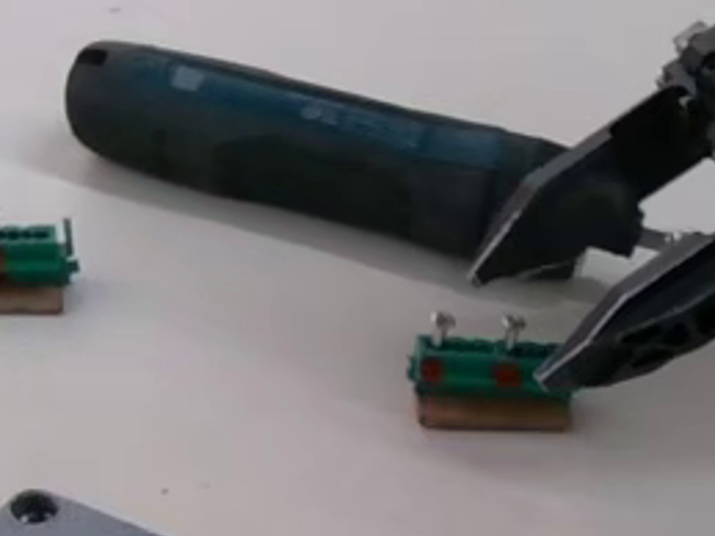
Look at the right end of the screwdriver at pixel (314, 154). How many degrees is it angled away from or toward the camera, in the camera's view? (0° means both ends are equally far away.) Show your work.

Ends: right (545, 214); left (66, 91)
Axis, left to right (right, down, forward): [0.95, 0.23, -0.22]
Result: toward by 16 degrees

